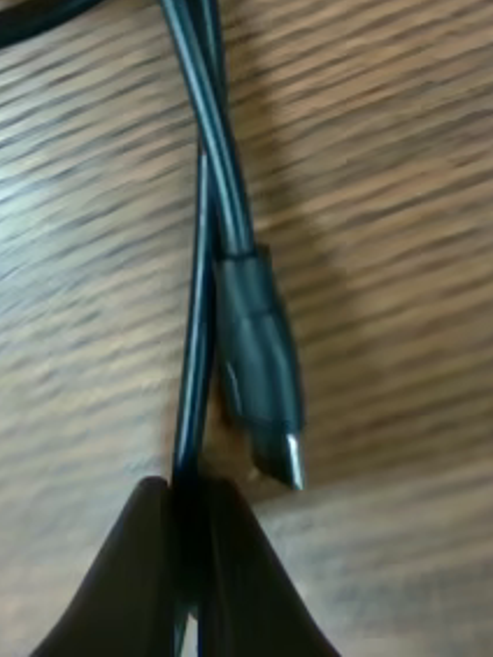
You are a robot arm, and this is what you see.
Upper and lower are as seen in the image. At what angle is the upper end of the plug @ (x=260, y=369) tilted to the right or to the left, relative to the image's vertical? 11° to the left
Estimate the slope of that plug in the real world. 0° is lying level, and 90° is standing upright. 2°
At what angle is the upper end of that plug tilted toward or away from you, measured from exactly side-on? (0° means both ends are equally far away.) 28° toward me
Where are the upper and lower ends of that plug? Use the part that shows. (x=238, y=253) and (x=284, y=491)
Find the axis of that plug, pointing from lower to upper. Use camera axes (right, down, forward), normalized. (-0.17, -0.89, -0.41)
